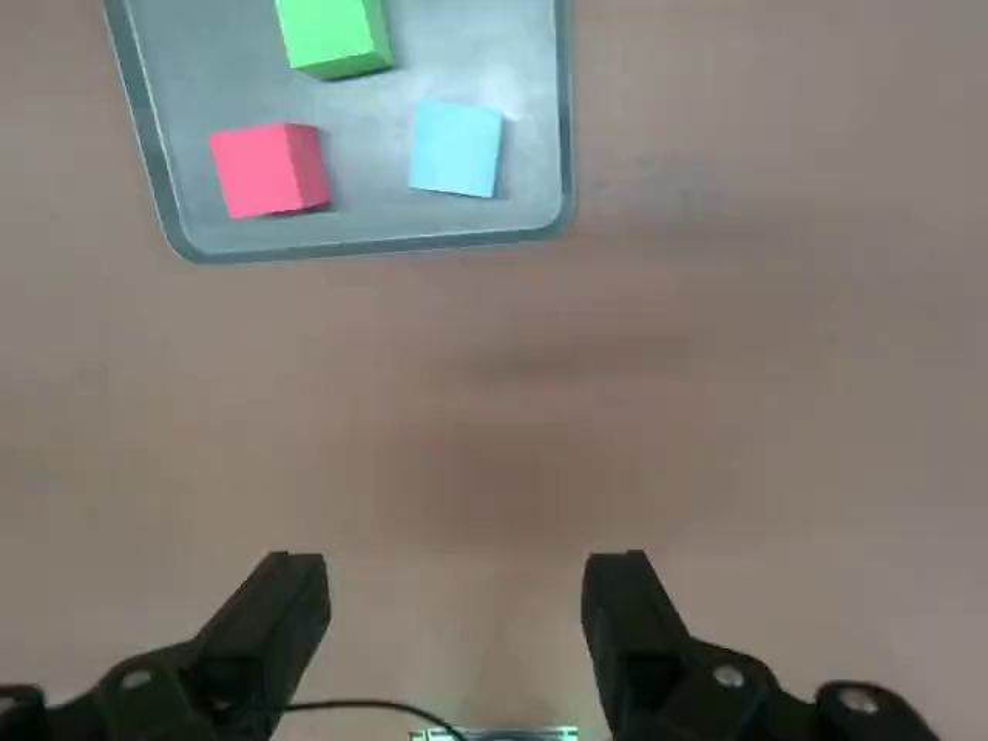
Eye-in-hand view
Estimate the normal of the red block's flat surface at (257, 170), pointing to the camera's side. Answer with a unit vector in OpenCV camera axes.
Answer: x=-0.06, y=0.43, z=-0.90
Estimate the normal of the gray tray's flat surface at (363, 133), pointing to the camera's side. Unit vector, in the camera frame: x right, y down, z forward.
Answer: x=-0.06, y=0.33, z=-0.94
